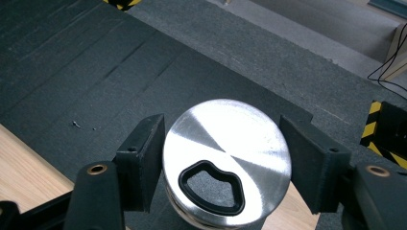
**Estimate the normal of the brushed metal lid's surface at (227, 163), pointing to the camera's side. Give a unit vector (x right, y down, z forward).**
x=0.06, y=-0.40, z=-0.92

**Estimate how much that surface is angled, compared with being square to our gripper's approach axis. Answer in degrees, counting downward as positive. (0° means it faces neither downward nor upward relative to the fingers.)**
-41

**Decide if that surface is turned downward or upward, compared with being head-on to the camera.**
up

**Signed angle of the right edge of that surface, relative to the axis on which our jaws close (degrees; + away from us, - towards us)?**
3

